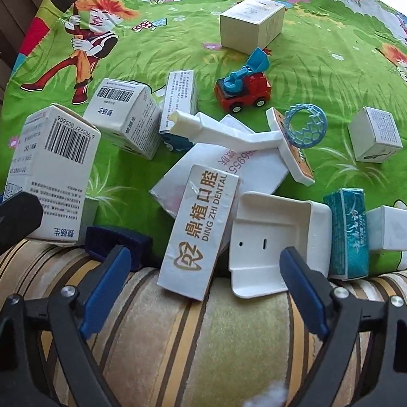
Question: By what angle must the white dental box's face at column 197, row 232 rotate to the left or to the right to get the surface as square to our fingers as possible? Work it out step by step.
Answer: Normal (right, down, forward): (-0.13, -0.16, -0.98)
Fingers: (0.01, -0.32, 0.95)
Result: Turn it 8° to the right

